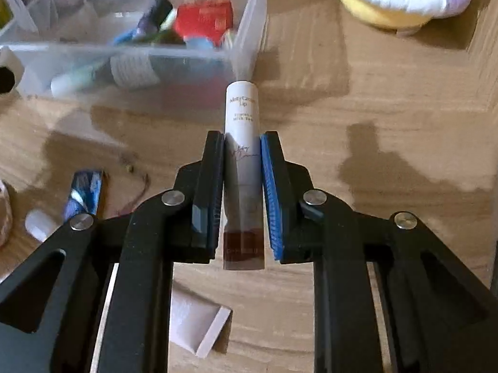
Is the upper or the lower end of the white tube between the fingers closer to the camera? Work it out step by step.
Ends: upper (242, 81); lower (243, 269)
Axis, lower to upper (right, down, forward): [-0.02, -0.95, 0.30]
Result: the lower end
